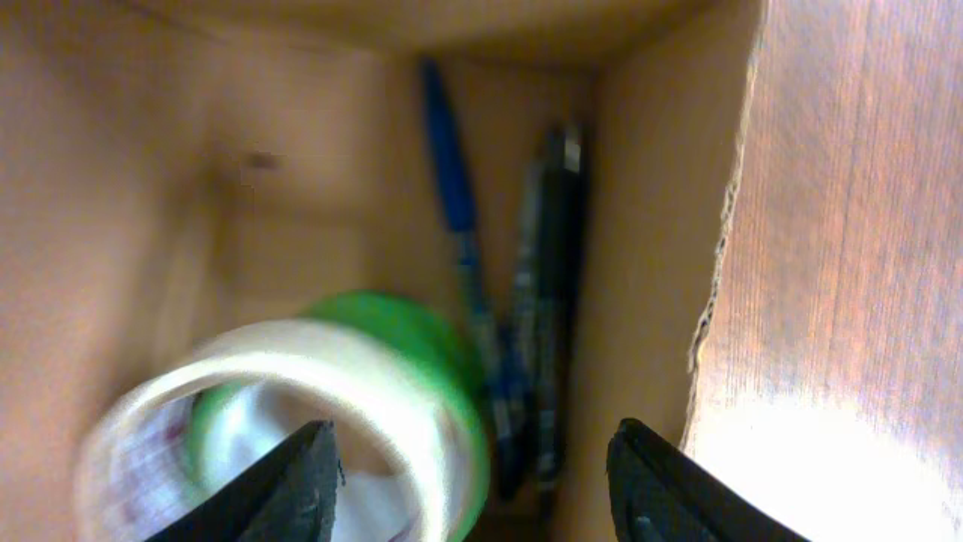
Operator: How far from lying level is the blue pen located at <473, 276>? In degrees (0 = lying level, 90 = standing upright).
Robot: 5 deg
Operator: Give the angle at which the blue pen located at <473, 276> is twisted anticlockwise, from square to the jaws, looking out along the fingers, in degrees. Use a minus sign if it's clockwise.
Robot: 13
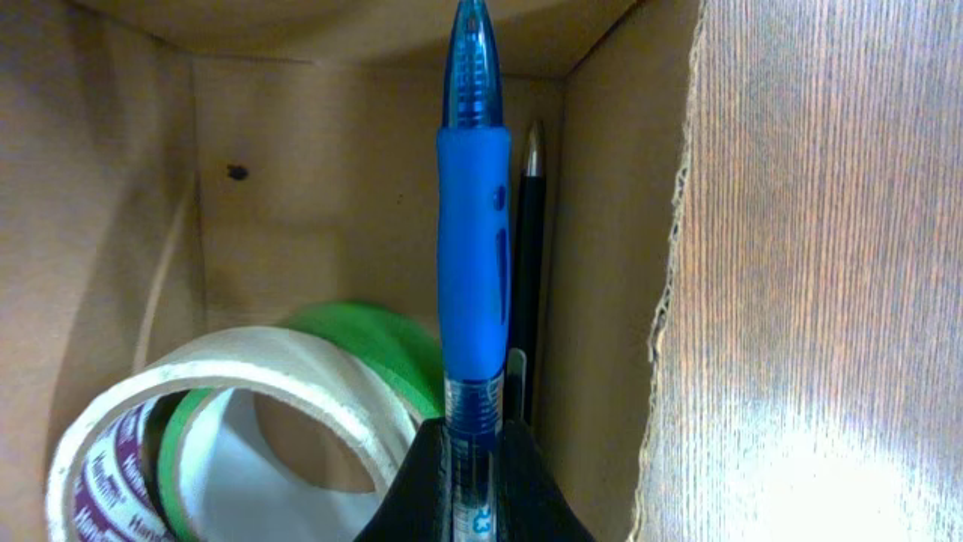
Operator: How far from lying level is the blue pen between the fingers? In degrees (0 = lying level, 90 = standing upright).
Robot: 1 deg
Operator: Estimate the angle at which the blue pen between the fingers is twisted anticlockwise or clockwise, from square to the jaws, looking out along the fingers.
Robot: 0 deg
